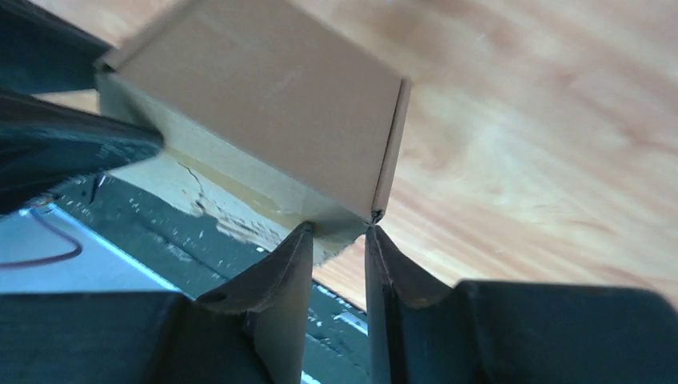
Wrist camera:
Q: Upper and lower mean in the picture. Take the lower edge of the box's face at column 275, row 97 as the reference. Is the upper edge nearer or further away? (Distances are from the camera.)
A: Further away
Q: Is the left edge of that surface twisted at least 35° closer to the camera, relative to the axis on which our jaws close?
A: No
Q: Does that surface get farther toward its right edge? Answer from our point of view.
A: Yes
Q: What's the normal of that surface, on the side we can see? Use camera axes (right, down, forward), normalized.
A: (0.43, -0.41, -0.80)
